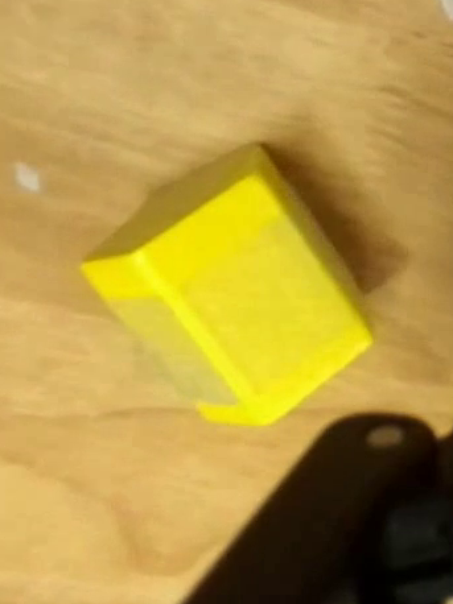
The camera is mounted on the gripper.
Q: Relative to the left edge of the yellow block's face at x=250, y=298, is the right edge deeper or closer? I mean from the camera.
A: Deeper
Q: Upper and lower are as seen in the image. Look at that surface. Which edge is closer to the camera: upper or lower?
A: Upper
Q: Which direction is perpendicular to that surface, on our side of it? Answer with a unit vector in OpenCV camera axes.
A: (0.22, 0.15, -0.97)
